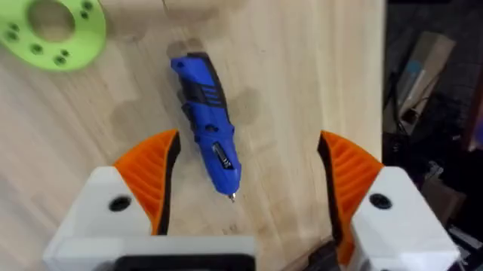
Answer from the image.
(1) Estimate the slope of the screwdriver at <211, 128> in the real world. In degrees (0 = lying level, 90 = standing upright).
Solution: 1 degree.
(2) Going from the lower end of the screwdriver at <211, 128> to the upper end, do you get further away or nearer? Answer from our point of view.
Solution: Nearer.
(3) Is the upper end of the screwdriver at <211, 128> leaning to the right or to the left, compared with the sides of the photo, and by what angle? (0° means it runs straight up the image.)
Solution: 16 degrees left.
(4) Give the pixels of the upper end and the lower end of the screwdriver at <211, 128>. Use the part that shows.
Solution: <190, 52> and <232, 202>
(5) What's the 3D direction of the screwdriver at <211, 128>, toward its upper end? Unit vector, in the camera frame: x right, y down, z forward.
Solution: x=-0.19, y=-0.85, z=-0.49
